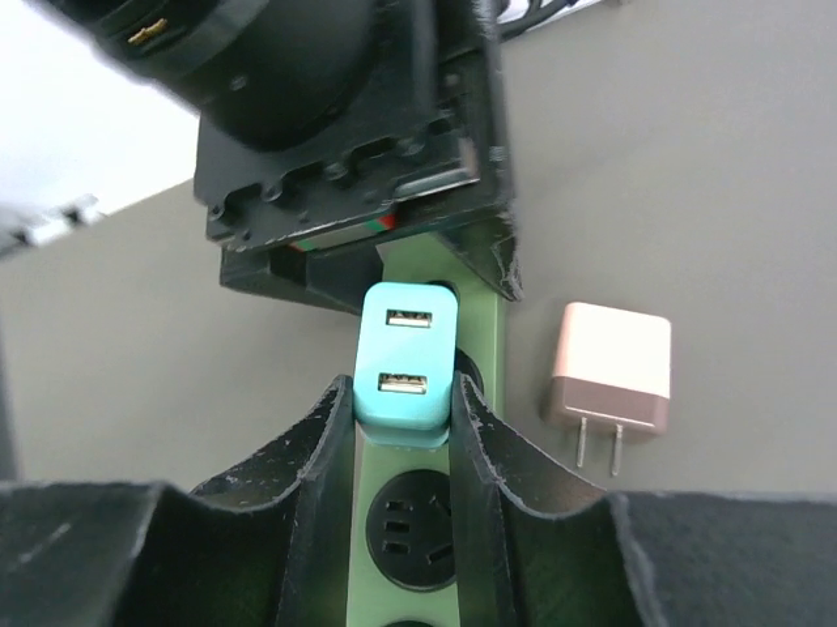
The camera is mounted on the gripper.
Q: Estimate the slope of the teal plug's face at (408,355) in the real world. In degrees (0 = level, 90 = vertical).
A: 9 degrees
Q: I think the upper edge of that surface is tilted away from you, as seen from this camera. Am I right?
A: yes
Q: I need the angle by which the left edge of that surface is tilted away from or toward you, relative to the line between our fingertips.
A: toward by 2 degrees
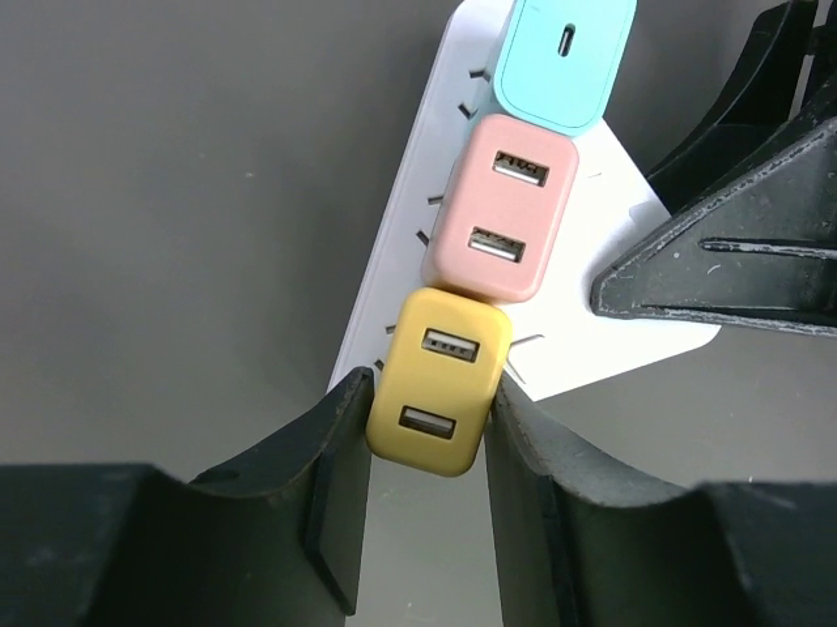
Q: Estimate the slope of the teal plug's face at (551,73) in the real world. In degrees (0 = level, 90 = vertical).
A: 16 degrees
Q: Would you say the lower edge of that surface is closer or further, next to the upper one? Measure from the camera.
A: closer
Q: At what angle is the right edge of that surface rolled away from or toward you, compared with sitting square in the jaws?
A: away by 4 degrees
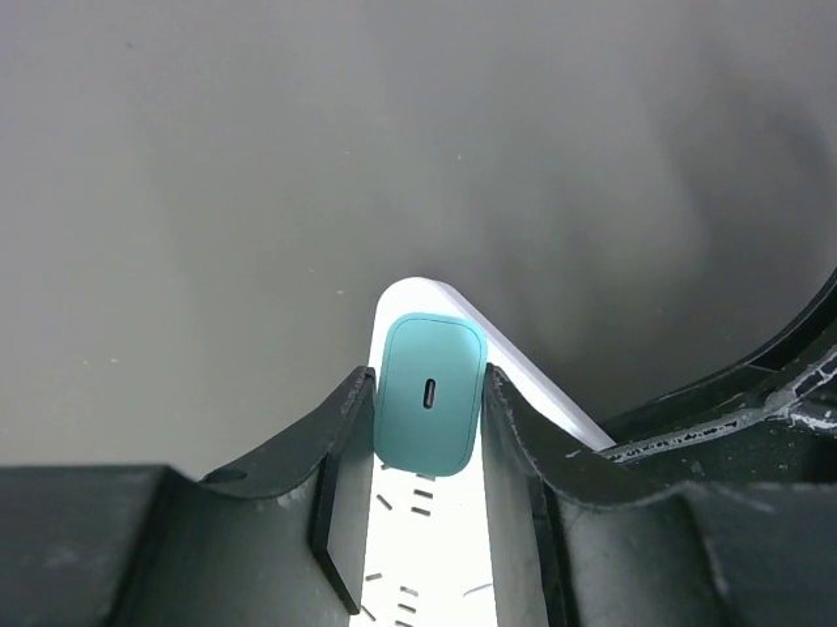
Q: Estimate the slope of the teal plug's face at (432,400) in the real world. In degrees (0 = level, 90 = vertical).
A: 4 degrees
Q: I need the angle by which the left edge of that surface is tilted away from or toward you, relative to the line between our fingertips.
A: away by 2 degrees
